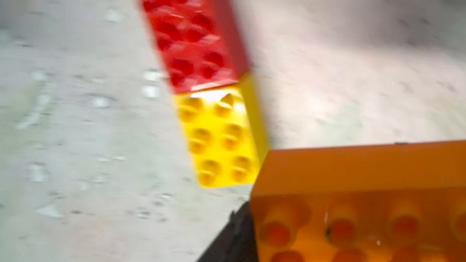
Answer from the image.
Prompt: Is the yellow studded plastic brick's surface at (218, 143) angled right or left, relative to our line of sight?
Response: Left.

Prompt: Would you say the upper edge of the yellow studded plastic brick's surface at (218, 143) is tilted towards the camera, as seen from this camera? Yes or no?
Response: Yes.

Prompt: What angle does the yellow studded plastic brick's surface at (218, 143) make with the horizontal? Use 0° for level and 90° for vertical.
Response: 7°.

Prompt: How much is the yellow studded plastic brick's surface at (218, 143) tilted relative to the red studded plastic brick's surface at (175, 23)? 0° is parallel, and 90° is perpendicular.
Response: 4°.

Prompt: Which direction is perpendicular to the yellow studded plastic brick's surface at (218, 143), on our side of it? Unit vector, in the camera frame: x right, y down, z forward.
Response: (-0.30, 0.52, -0.80)

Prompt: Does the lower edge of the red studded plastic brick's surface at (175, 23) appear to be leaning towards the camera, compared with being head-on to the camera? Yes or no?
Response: No.

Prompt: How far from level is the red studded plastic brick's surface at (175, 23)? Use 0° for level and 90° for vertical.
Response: 7°.

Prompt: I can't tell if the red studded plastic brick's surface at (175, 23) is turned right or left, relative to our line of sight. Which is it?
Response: Left.

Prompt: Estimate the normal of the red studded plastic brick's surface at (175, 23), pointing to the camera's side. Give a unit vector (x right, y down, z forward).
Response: (-0.30, 0.47, -0.83)

